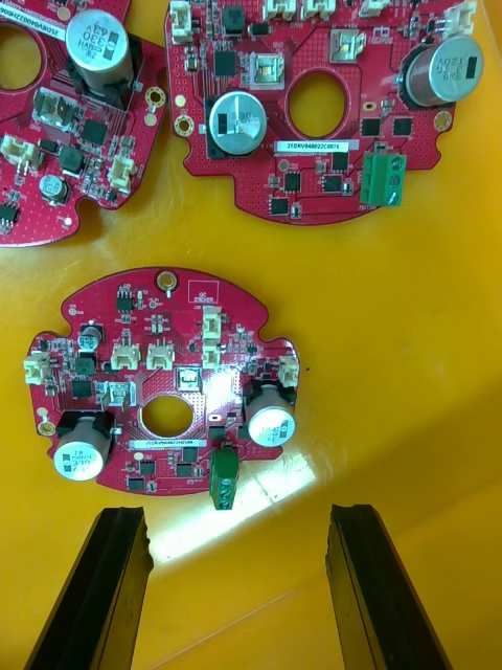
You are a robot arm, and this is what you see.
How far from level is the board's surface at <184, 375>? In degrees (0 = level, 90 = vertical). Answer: 8°.
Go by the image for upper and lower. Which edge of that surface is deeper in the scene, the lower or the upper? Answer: Lower.
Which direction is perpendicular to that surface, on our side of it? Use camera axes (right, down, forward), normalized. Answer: [0.11, 0.38, -0.92]
